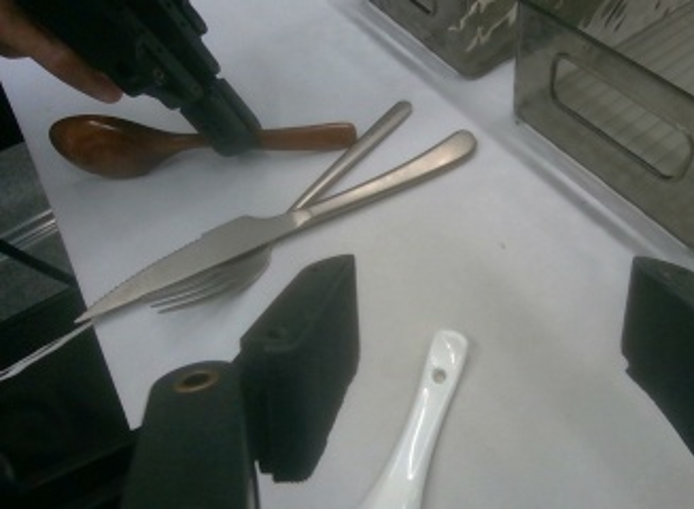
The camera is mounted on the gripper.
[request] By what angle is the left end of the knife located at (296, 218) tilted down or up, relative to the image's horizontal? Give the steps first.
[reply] Ends: left (69, 308); right (478, 147)
Result: 21° down
